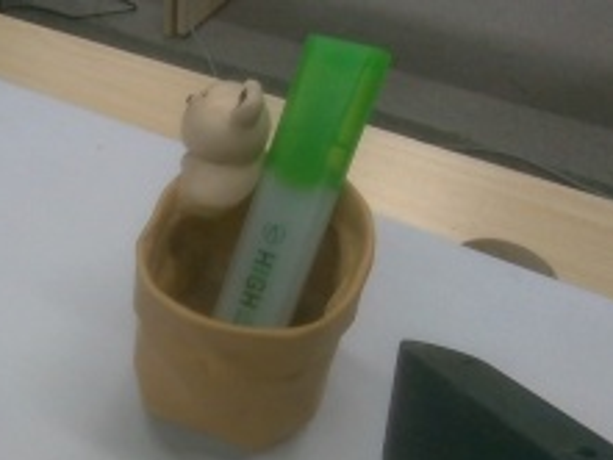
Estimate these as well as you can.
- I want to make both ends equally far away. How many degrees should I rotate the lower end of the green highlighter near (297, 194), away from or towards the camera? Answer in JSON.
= {"turn": "towards", "degrees": 5}
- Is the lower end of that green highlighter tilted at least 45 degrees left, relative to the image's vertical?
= no
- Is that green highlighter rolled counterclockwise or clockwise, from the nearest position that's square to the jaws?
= clockwise
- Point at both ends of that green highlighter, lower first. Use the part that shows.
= (246, 327) and (354, 43)
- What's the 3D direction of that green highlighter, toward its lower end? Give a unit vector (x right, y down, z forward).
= (-0.34, 0.93, 0.13)
